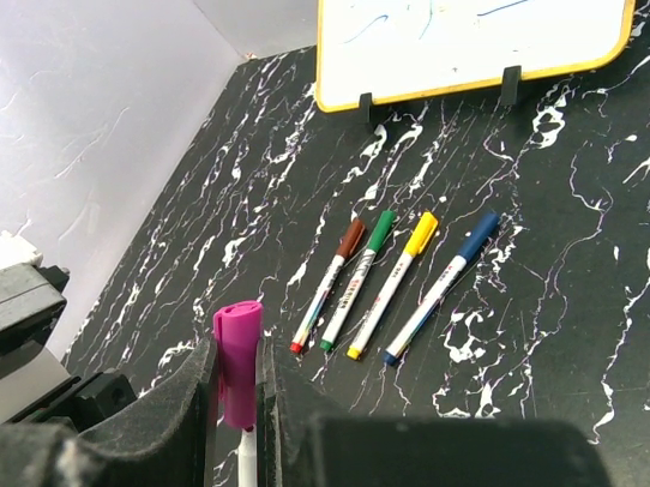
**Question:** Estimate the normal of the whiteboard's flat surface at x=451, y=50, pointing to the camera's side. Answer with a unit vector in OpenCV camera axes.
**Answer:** x=-0.64, y=-0.01, z=-0.77

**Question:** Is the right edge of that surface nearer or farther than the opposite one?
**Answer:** nearer

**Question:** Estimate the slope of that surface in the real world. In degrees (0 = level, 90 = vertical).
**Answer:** 31 degrees

